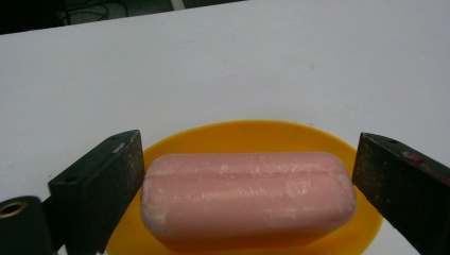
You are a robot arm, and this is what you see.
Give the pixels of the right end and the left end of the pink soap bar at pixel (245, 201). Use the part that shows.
(354, 192) and (141, 209)
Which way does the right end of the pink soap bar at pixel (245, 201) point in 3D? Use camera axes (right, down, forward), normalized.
x=1.00, y=-0.05, z=0.07
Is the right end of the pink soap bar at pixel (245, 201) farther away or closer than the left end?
Farther away
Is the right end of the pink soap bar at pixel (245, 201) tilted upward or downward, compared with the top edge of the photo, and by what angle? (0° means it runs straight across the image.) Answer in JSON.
{"direction": "up", "degrees": 5}
